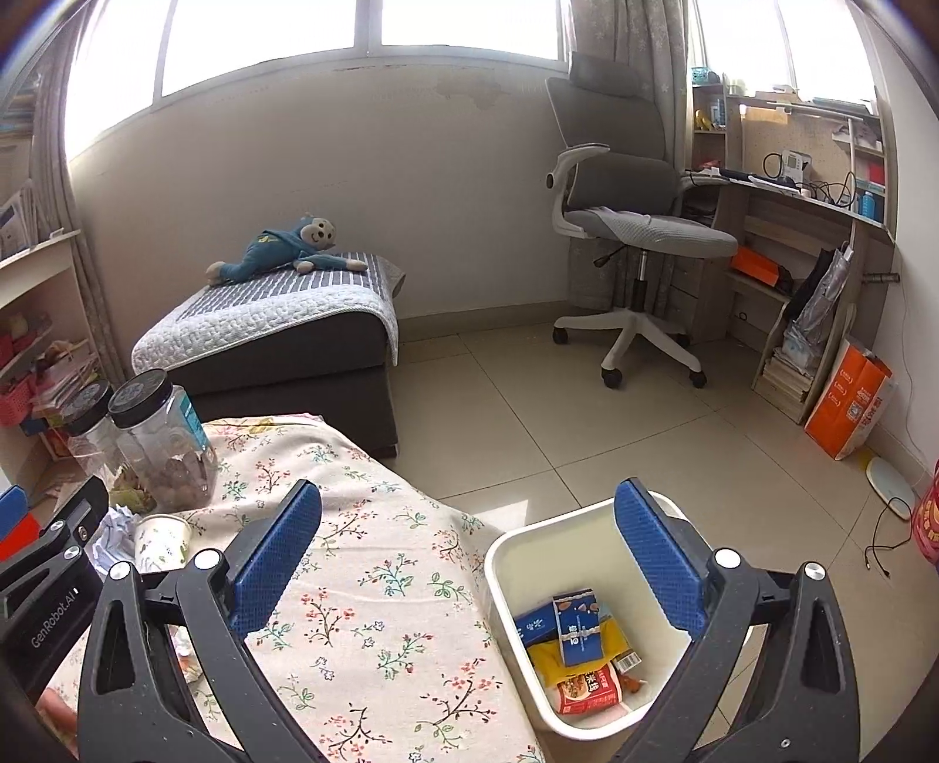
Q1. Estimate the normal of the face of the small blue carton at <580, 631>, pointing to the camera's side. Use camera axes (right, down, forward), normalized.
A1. (-0.07, -0.59, -0.80)

